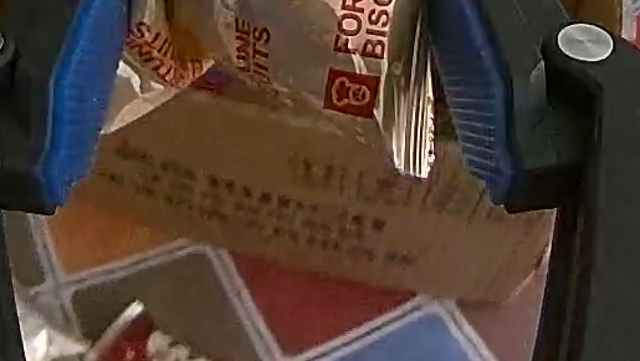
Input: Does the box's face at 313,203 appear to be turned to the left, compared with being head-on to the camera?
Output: yes
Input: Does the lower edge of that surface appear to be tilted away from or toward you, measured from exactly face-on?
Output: away
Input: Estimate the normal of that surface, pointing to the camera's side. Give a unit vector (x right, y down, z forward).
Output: x=-0.27, y=0.88, z=-0.40
